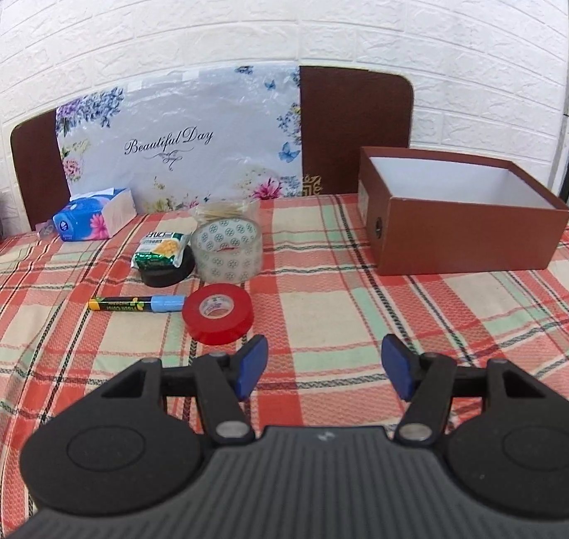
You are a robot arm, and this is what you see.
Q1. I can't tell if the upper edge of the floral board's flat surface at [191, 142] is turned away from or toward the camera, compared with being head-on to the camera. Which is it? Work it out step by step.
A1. Normal (right, down, forward): (0.08, 0.54, -0.84)
Result: toward

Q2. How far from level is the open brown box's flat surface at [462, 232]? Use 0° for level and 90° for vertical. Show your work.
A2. Normal (right, down, forward): (-0.03, 0.68, -0.74)
Up: (-0.05, -0.80, -0.59)
Result: 84 degrees

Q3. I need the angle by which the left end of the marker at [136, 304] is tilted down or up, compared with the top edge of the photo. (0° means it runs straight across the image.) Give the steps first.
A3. Ends: left [87, 304]; right [186, 304]
Result: 0 degrees

